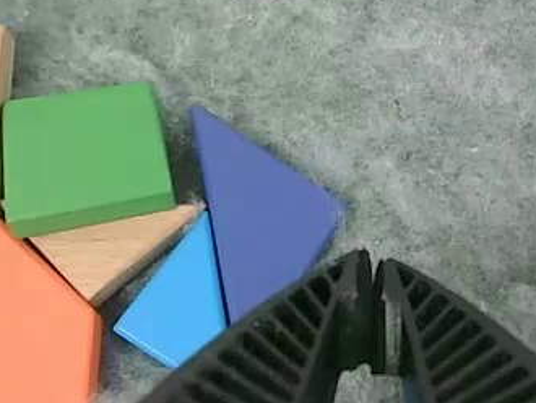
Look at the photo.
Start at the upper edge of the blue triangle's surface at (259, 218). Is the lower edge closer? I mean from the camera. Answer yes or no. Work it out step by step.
Normal (right, down, forward): x=0.02, y=-0.29, z=-0.96
Result: yes
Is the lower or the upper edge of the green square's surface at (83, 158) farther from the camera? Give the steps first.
Normal (right, down, forward): x=0.03, y=-0.41, z=-0.91
Result: the upper edge
